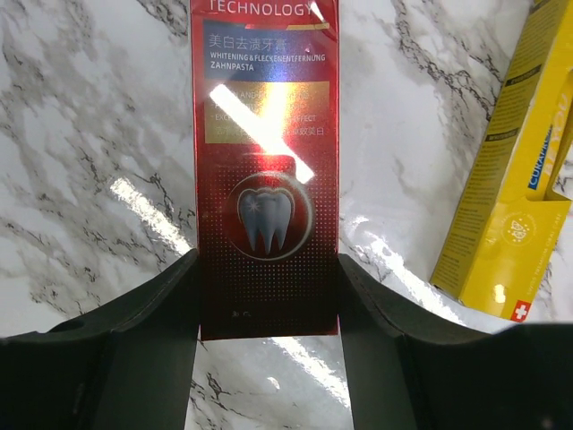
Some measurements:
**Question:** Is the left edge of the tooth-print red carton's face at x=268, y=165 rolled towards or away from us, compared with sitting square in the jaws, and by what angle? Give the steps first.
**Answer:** Normal (right, down, forward): [0.12, 0.08, -0.99]
Line between the fingertips: [1.00, 0.00, -0.01]
Result: 7° towards

